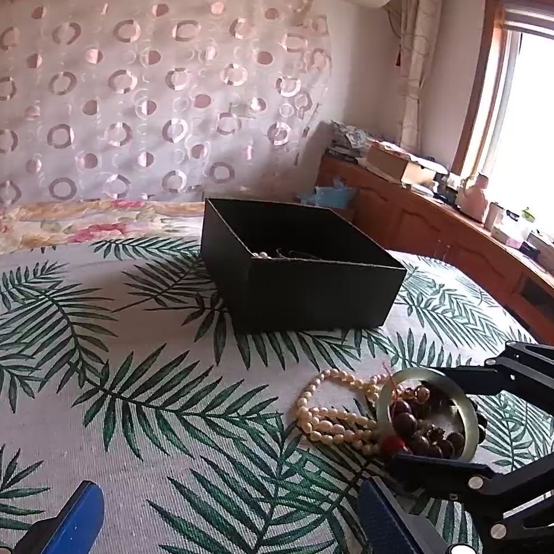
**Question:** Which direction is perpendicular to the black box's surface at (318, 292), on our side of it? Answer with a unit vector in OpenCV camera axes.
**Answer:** [0.36, 0.50, -0.79]

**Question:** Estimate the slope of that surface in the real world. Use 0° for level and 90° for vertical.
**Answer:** 89°.

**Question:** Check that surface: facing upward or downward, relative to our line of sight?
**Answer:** Down.

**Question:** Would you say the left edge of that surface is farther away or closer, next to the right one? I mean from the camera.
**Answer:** Closer.

